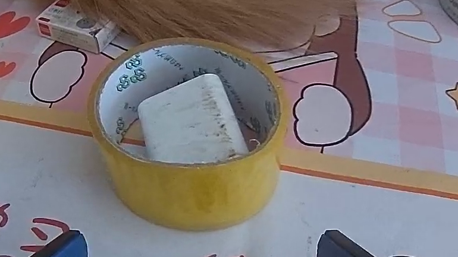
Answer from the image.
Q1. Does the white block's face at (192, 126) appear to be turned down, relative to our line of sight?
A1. no

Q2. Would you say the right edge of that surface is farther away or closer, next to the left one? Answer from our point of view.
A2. closer

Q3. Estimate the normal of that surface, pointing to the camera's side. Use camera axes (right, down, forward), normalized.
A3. [-0.18, -0.51, -0.84]

